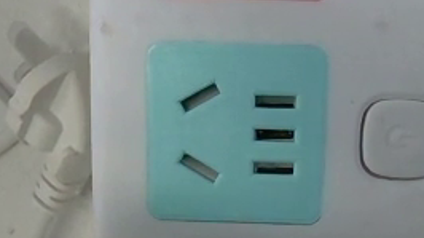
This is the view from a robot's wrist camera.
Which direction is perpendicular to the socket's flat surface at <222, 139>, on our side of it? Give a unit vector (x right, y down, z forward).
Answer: (-0.15, 0.02, -0.99)
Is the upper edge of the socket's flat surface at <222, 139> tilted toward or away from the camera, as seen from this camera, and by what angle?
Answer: Toward the camera by 3°.
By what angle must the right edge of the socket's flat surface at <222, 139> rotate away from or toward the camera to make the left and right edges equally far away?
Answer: Turn it away from the camera by 8°.
